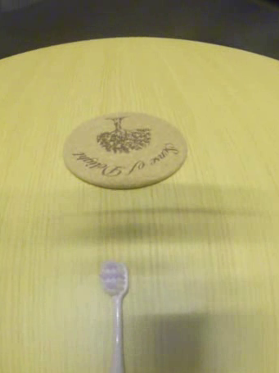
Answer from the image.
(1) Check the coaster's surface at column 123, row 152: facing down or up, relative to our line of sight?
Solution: up
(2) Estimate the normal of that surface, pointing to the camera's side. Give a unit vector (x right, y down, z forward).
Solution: (0.03, -0.58, -0.82)
